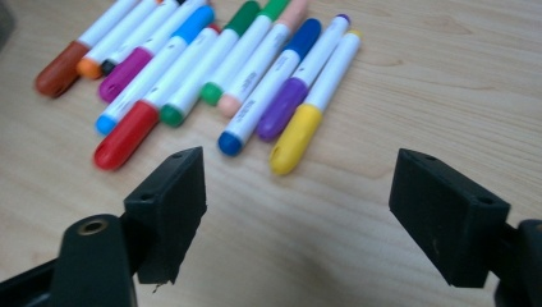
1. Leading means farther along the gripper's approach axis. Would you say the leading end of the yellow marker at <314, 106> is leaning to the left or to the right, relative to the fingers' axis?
to the right
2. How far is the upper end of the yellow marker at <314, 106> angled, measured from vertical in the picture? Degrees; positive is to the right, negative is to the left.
30
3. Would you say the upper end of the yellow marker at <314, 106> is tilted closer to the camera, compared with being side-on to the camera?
nope
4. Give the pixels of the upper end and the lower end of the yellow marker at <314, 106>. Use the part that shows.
<357, 31> and <275, 173>
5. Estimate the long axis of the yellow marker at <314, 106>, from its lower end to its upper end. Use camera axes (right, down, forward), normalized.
x=0.45, y=-0.74, z=0.50
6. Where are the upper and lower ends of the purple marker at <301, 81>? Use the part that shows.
<346, 15> and <261, 138>
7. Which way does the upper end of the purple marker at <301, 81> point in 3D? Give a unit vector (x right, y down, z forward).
x=0.48, y=-0.74, z=0.47
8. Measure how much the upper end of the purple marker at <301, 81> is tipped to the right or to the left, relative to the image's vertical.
35° to the right
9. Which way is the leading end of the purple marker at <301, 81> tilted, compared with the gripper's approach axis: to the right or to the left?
to the right
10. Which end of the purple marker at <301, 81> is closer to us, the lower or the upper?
the lower end
